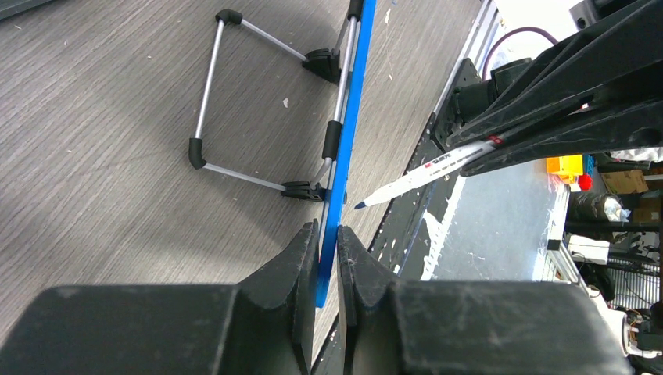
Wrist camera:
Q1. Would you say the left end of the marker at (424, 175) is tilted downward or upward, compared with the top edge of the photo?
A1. down

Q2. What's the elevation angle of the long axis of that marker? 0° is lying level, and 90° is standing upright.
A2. 47 deg

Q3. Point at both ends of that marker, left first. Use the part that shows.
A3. (354, 208) and (502, 138)

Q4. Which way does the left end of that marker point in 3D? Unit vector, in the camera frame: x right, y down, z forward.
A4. (-0.88, 0.44, 0.17)

